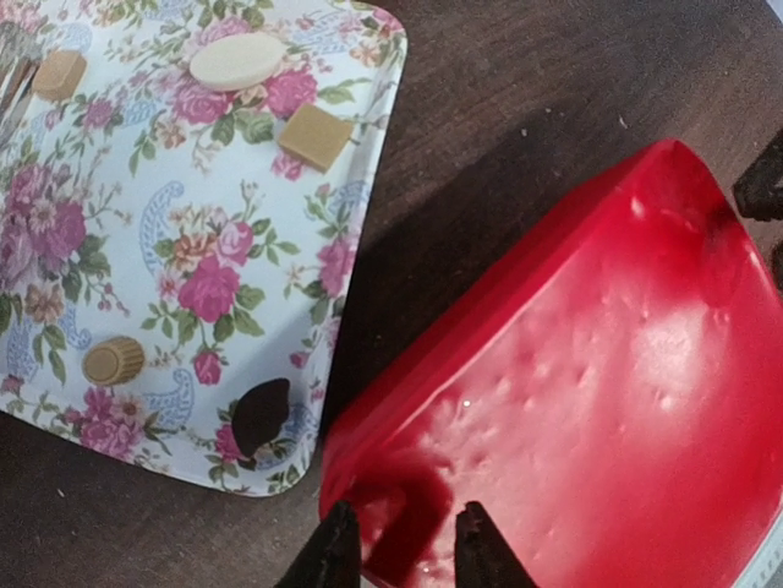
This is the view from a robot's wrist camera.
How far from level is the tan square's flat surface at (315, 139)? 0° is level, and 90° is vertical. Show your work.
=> Normal (right, down, forward): x=0.18, y=-0.06, z=-0.98
Up: x=0.15, y=-0.07, z=-0.99
Result: 2 degrees.
